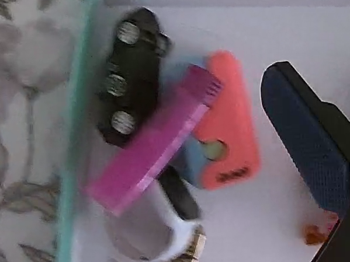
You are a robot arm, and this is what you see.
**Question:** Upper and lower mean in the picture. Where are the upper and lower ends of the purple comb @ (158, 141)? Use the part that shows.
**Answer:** (209, 71) and (102, 206)

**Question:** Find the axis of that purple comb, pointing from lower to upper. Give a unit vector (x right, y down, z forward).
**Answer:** x=0.58, y=-0.80, z=0.14

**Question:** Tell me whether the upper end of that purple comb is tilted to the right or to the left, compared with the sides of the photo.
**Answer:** To the right.

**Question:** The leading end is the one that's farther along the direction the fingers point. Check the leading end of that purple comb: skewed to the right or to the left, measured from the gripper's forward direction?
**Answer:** To the right.

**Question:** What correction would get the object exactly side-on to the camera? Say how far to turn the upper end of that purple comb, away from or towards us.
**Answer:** Turn it 5 degrees towards us.

